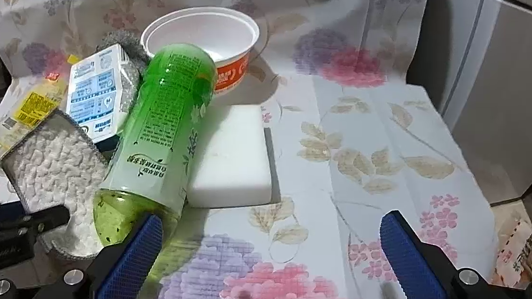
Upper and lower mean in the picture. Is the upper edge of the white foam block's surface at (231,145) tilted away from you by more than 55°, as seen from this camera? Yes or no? no
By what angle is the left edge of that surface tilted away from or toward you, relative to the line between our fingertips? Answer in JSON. {"direction": "toward", "degrees": 4}
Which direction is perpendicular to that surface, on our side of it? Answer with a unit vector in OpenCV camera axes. [0.06, -0.69, -0.72]
